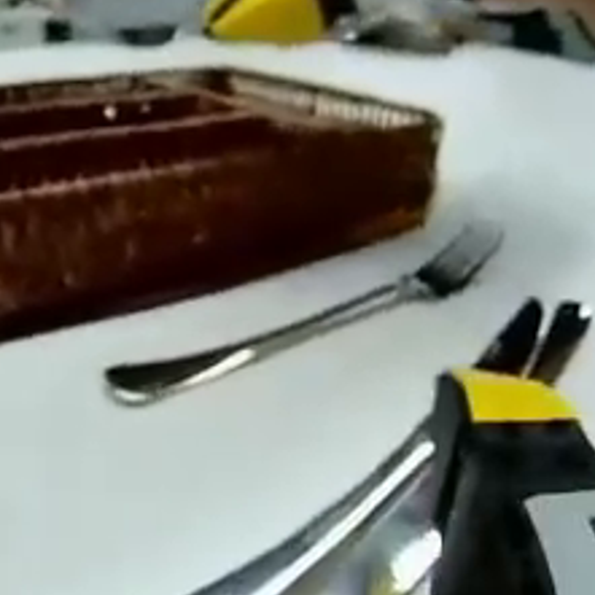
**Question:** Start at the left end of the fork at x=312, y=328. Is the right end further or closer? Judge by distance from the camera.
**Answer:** further

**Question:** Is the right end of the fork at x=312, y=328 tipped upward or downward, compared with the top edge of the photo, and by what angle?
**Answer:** 21 deg upward

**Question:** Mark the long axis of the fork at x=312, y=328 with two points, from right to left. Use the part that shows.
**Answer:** x=505, y=241 and x=109, y=393

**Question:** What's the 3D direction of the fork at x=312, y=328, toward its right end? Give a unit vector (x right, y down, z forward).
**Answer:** (0.76, -0.24, 0.60)

